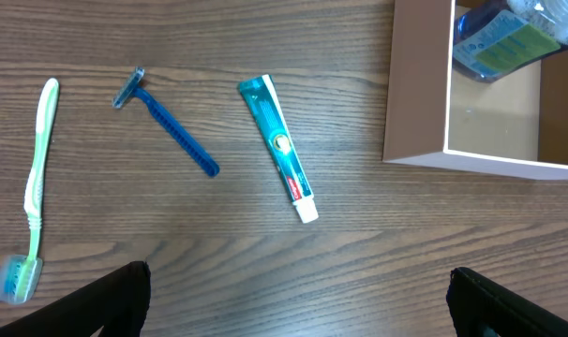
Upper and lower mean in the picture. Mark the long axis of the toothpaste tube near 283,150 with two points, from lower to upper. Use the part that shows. 312,220 and 253,78
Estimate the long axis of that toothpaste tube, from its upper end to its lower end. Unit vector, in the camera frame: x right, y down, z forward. (0.38, 0.92, -0.08)
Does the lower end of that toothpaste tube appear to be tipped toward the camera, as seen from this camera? yep
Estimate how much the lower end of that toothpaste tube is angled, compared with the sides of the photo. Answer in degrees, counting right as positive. 22
